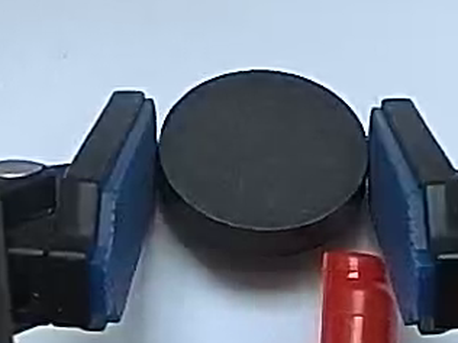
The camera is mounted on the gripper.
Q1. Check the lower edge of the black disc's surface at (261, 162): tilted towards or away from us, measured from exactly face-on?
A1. towards us

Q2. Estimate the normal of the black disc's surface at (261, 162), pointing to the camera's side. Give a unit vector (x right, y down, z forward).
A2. [-0.01, -0.52, -0.85]

